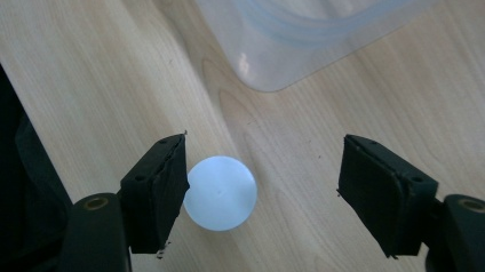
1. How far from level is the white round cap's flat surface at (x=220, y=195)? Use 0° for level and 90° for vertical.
8 deg.
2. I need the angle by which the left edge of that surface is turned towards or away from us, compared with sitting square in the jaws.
2 deg away from us.
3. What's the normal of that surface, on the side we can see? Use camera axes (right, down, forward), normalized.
x=-0.02, y=-0.18, z=-0.98
